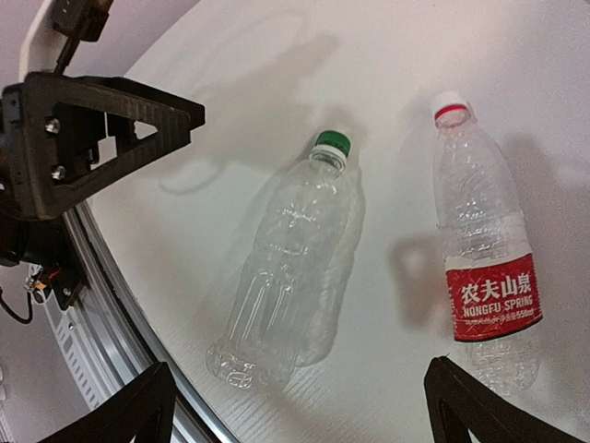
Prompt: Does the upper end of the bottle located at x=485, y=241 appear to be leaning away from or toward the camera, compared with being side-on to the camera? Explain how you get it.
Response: Ends: upper x=442, y=93; lower x=502, y=396
Axis, lower to upper (right, down, forward): [-0.02, -0.93, 0.37]
Result: away from the camera

